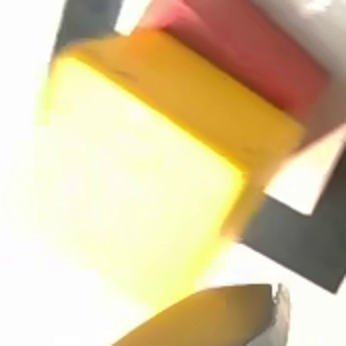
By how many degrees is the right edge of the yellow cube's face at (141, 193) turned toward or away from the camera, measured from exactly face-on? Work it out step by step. Normal (right, down, forward): [-0.36, 0.24, -0.90]
Result: 24 deg toward the camera
